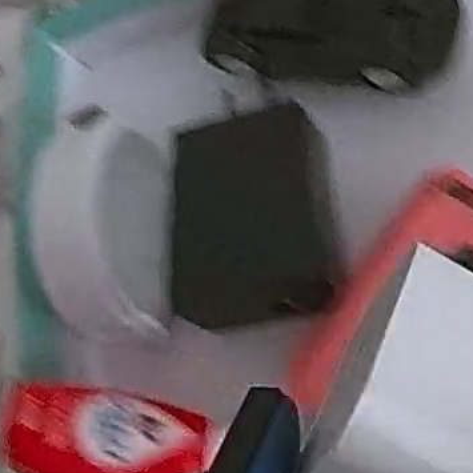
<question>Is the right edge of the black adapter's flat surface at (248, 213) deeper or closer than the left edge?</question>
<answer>closer</answer>
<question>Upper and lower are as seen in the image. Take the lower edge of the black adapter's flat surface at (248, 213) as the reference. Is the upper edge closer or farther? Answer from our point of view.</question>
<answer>farther</answer>
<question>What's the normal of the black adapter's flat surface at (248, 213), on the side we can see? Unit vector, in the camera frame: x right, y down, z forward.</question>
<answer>(-0.39, -0.34, -0.86)</answer>
